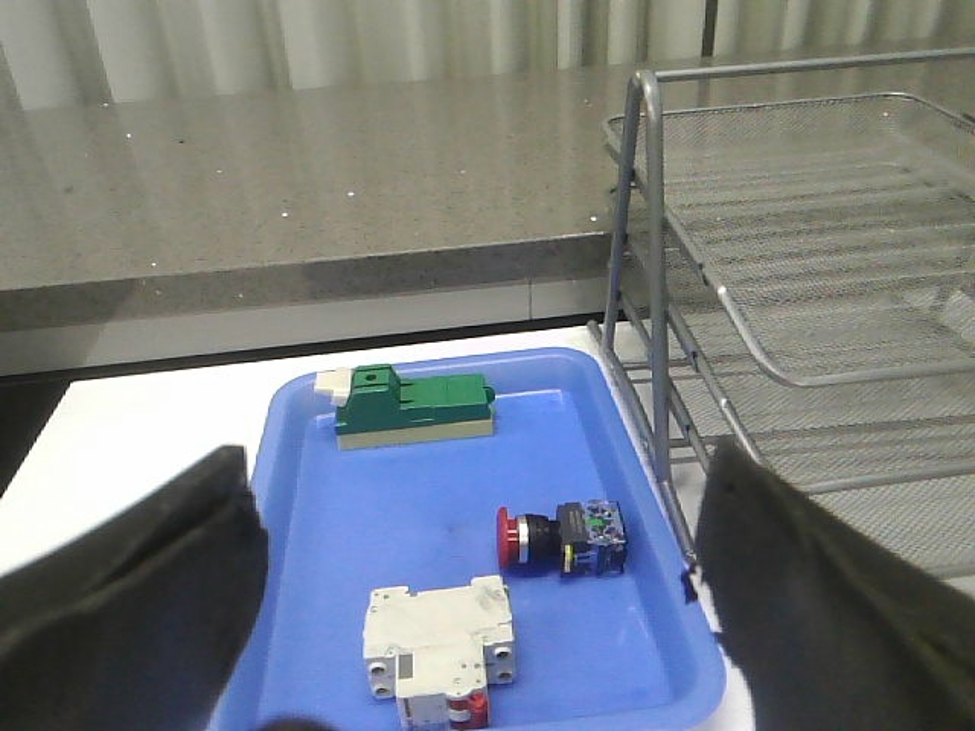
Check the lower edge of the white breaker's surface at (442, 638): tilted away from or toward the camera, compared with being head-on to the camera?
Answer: toward
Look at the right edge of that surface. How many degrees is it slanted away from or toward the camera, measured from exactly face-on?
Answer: 6° toward
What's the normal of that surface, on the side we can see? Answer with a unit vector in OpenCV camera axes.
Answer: (-0.04, -0.82, -0.58)
